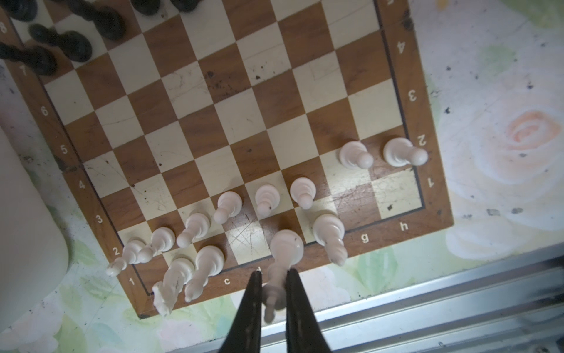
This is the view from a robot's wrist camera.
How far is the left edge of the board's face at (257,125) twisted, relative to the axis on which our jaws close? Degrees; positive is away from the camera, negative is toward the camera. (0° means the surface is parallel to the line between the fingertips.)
5
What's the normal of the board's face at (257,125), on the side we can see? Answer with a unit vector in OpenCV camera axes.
(-0.04, 0.23, -0.97)
